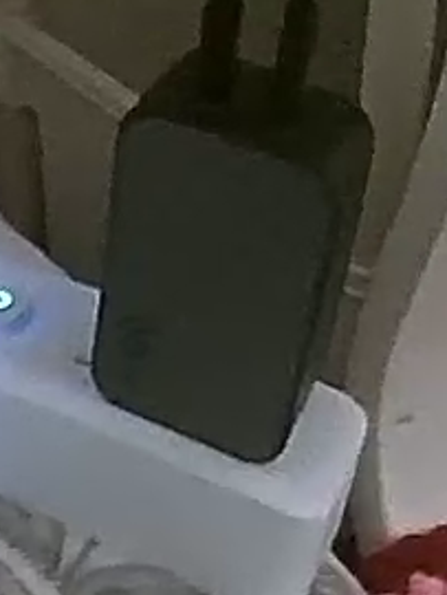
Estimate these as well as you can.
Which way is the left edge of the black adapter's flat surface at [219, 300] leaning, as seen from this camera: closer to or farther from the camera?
Farther from the camera.
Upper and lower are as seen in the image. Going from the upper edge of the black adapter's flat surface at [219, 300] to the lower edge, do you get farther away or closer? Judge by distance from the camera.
Farther away.
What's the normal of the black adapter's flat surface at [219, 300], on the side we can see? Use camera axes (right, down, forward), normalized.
[-0.28, 0.47, -0.84]
